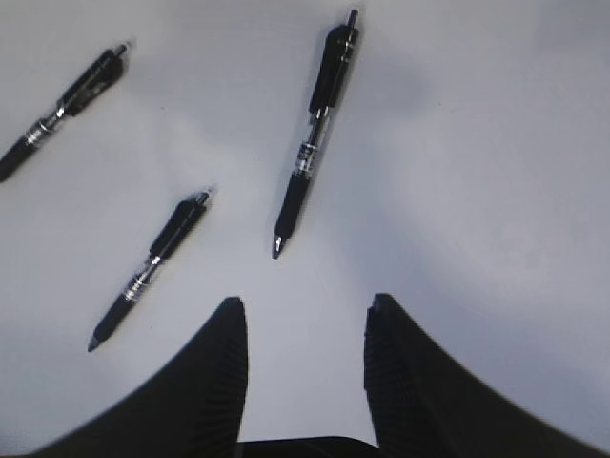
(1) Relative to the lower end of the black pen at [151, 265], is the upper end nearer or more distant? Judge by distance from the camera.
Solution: Nearer.
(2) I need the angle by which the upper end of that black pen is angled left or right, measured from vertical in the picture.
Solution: 35° right.
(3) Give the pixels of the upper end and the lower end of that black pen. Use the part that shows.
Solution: [206, 187] and [89, 352]
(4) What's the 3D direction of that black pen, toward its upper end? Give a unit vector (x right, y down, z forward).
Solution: (0.60, -0.74, -0.31)
